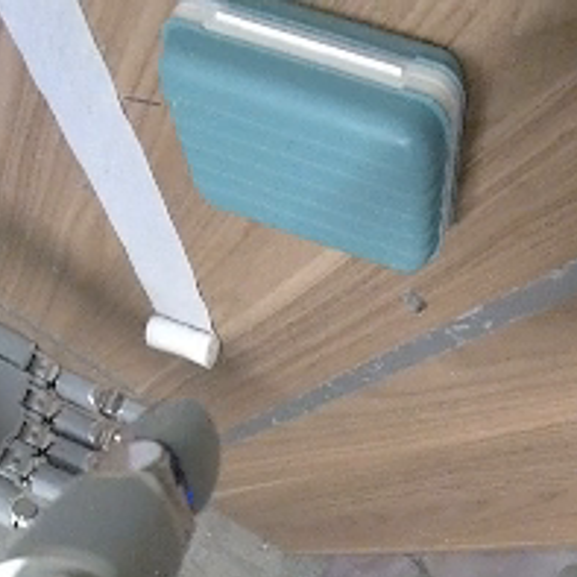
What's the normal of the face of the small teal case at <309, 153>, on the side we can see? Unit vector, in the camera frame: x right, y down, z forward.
[-0.38, 0.76, -0.53]
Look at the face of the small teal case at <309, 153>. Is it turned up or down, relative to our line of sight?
down
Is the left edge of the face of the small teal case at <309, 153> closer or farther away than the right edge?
farther away
